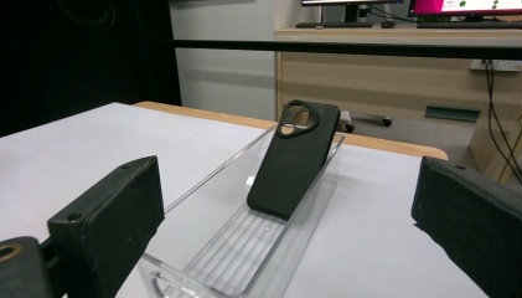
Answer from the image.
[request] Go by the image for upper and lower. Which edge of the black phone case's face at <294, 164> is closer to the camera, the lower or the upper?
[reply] lower
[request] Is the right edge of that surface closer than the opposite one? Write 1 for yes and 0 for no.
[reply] 1
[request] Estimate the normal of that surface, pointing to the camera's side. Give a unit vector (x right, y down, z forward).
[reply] x=-0.28, y=-0.49, z=-0.82
